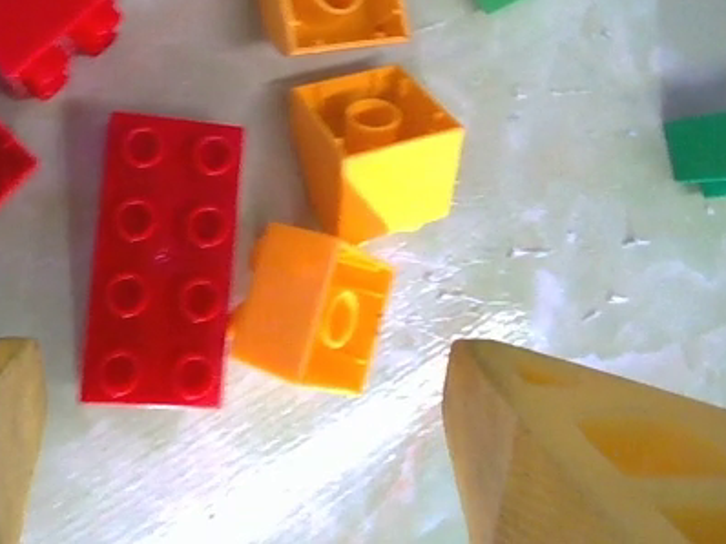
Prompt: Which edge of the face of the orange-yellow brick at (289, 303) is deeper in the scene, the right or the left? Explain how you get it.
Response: Normal (right, down, forward): x=-0.41, y=-0.18, z=-0.89
Result: Left.

